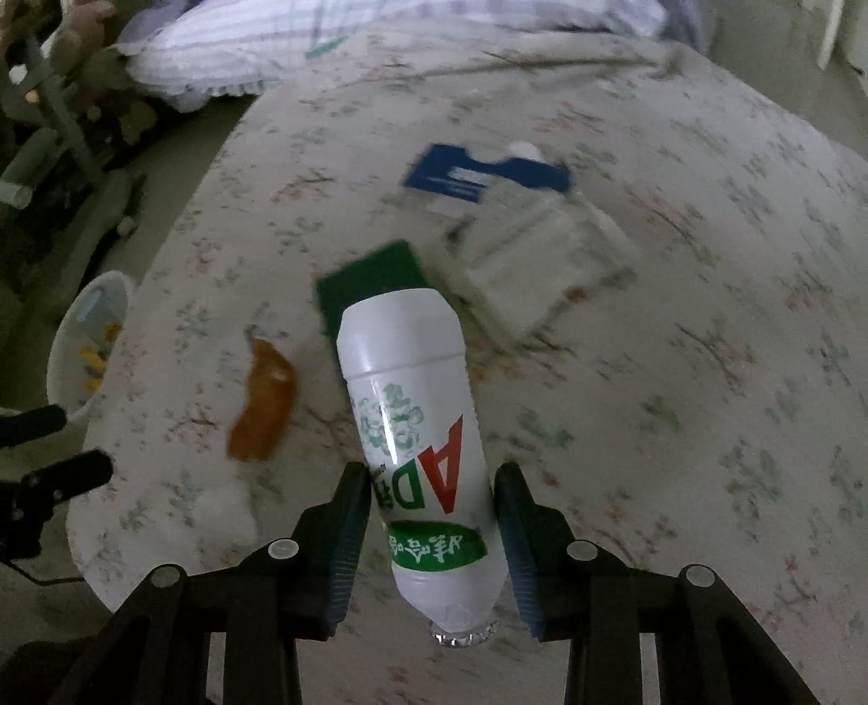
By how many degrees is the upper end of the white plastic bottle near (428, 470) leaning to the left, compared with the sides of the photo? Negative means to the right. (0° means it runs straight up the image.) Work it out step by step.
Ends: upper (385, 292); lower (474, 644)
Result: 14
